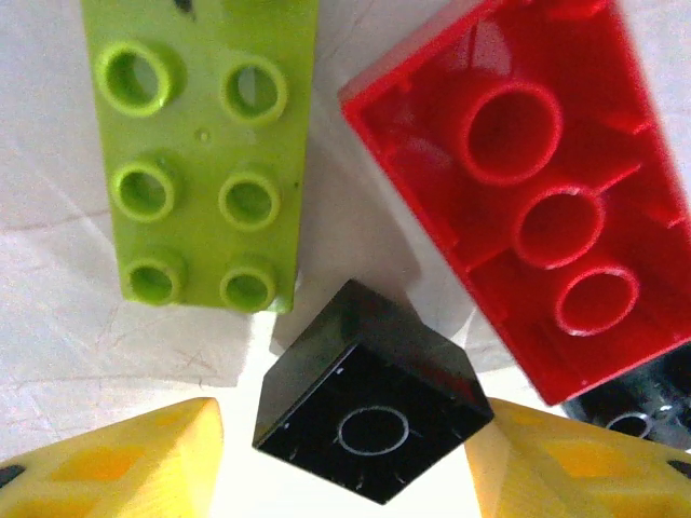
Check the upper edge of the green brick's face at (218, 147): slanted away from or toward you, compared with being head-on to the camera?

toward

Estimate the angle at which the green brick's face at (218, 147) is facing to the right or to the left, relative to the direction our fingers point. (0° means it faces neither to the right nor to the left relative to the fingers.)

right by 6°

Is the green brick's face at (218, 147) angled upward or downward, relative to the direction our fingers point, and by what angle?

down by 2°

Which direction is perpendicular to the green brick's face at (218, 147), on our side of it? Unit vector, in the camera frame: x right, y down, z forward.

x=0.11, y=0.46, z=-0.88

